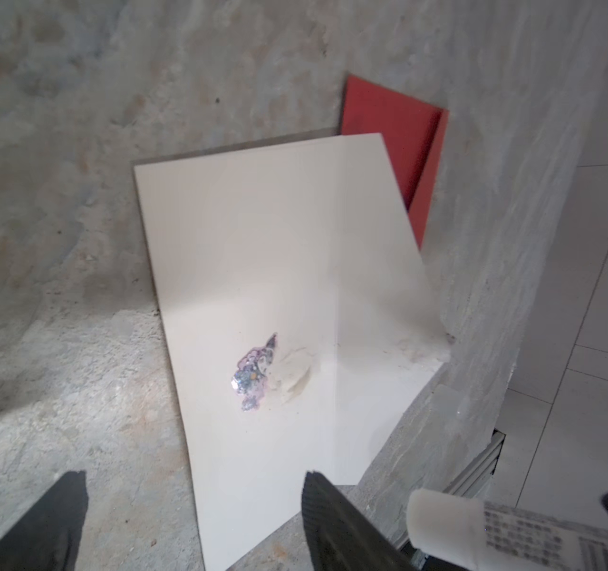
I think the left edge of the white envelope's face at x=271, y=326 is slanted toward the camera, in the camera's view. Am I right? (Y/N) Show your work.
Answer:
Normal (right, down, forward): [0.75, 0.21, -0.63]
Result: Y
